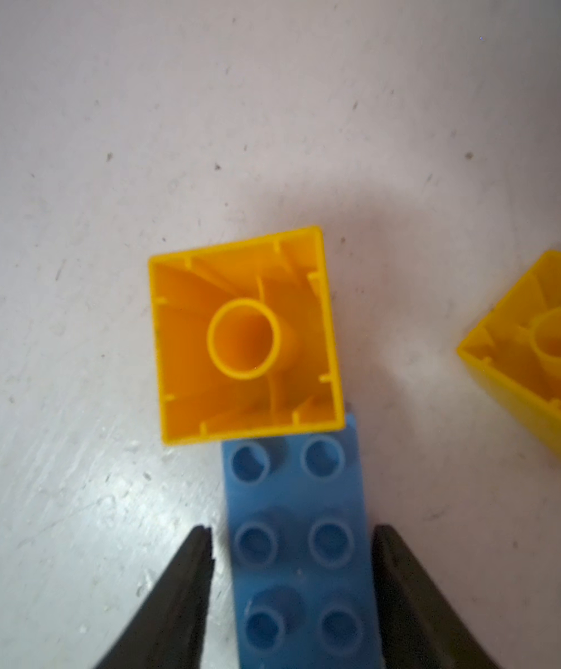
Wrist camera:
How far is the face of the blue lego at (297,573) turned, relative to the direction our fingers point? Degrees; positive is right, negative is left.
-8
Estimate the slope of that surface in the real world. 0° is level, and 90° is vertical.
3 deg
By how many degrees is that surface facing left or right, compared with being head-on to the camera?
Left by 6 deg
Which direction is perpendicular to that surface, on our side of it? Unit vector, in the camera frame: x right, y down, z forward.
[-0.13, -0.06, -0.99]
